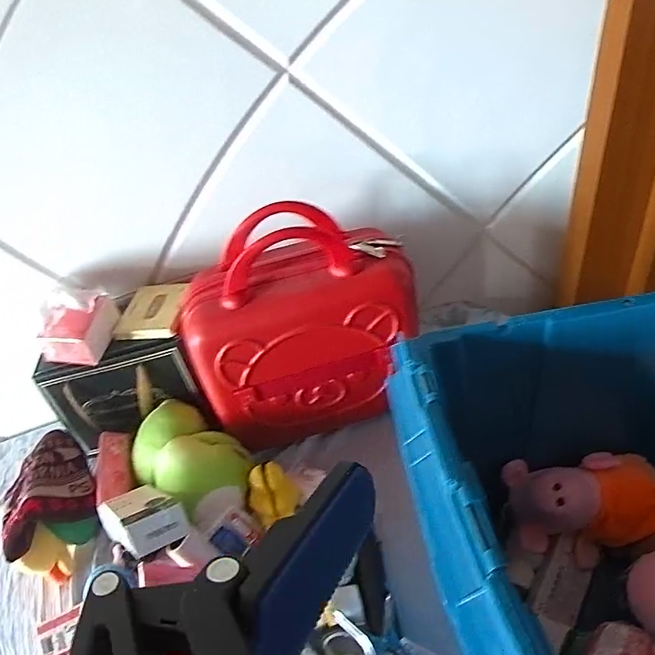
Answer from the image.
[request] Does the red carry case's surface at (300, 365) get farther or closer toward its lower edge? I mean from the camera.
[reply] farther
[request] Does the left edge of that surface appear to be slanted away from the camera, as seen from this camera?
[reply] no
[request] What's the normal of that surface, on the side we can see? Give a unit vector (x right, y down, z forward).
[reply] x=0.17, y=0.56, z=-0.81
